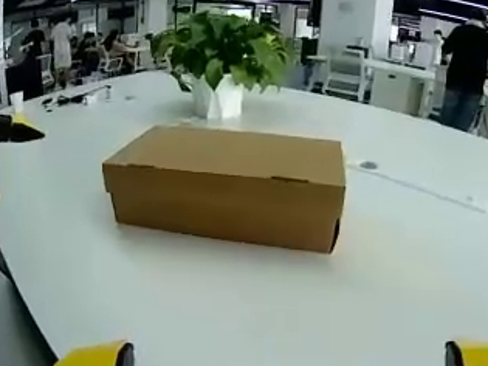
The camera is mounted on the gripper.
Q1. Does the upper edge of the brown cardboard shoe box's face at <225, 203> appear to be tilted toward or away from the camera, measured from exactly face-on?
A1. toward

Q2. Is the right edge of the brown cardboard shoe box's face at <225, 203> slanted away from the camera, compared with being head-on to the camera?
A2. no

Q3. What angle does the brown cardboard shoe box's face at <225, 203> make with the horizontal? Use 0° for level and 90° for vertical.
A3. 88 degrees

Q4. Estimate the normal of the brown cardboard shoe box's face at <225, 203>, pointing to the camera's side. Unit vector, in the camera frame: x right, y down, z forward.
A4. x=-0.23, y=0.47, z=-0.85

